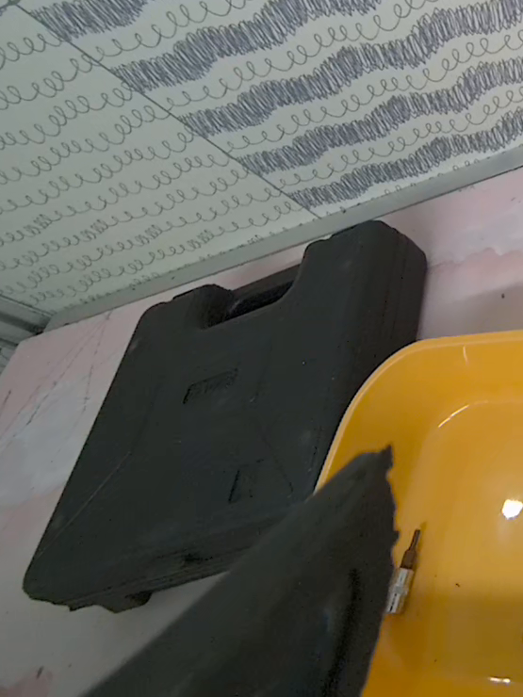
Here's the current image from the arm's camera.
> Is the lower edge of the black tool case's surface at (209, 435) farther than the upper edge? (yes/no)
No.
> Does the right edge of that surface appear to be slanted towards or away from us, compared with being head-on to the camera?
Towards us.
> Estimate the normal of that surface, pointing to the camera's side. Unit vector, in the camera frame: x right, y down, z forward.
x=-0.73, y=-0.40, z=-0.55
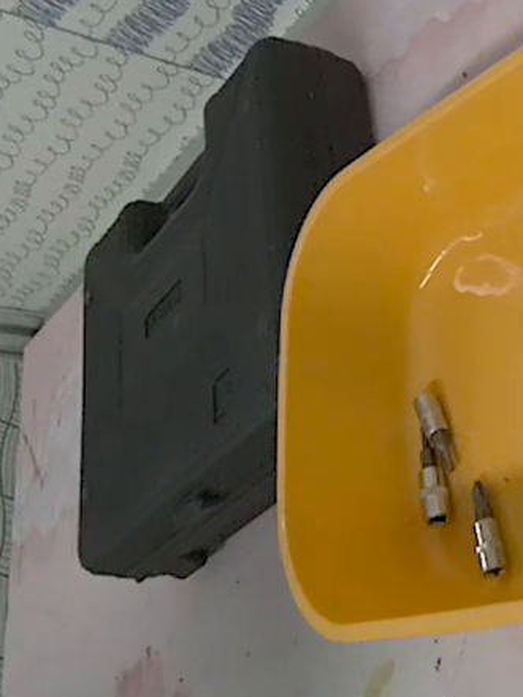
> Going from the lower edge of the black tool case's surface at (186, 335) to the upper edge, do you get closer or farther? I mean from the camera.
Farther.
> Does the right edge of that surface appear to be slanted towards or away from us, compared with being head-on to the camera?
Towards us.
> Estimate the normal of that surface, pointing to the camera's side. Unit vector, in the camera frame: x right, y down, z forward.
x=-0.87, y=-0.13, z=-0.47
